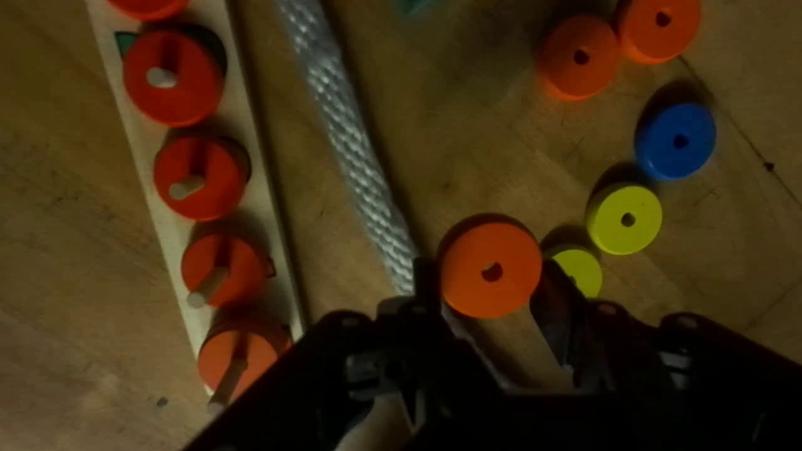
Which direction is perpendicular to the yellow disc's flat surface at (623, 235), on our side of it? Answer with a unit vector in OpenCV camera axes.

[0.06, 0.25, -0.97]

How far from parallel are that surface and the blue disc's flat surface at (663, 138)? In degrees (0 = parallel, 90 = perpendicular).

2°.

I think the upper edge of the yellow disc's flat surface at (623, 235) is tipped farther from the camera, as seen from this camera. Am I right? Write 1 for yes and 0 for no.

0

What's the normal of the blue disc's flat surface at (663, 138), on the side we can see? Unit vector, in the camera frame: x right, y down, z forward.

[0.04, 0.23, -0.97]

